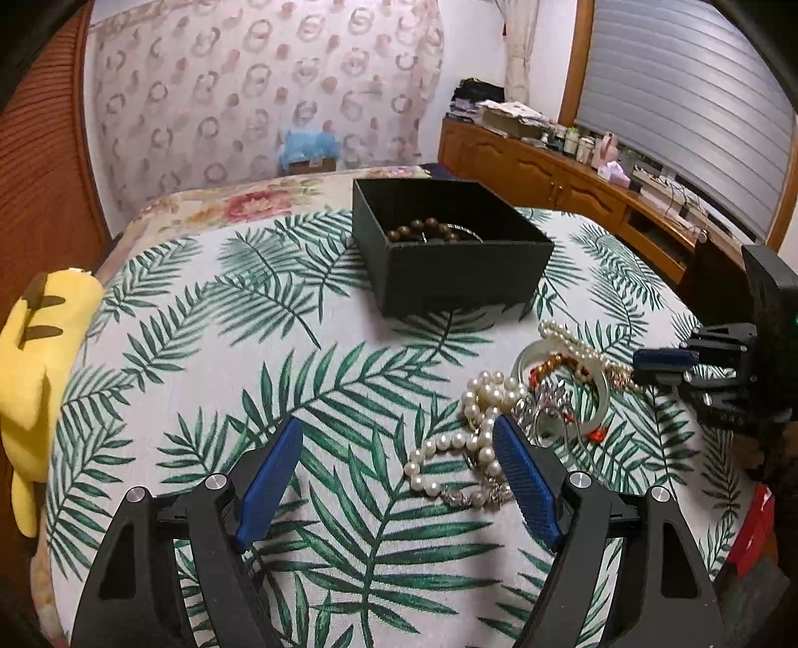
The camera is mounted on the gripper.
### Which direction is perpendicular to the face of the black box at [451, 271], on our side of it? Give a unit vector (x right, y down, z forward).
[0.27, 0.70, -0.66]

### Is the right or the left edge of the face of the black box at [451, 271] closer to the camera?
left

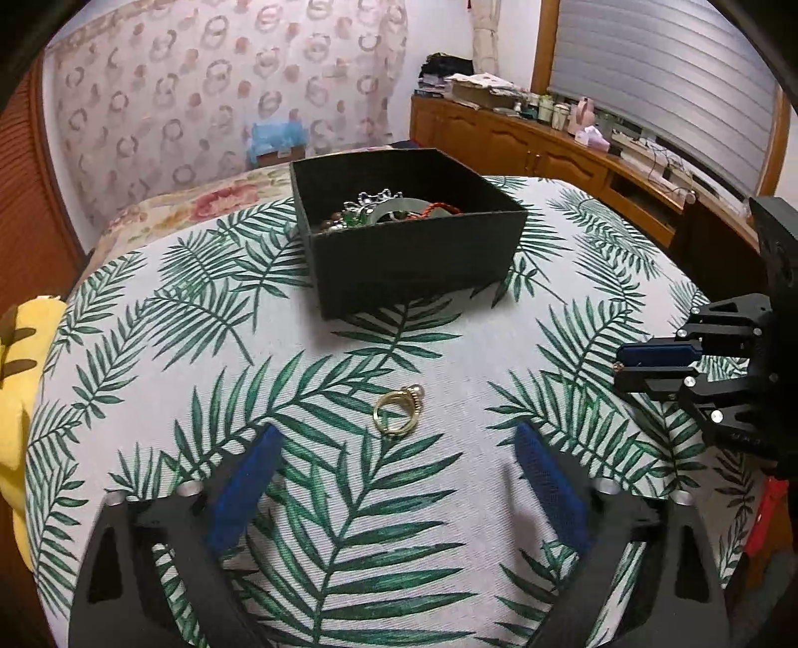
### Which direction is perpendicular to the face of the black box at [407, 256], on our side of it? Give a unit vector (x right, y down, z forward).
[0.35, 0.72, -0.60]

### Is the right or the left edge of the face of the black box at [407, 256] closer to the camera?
left

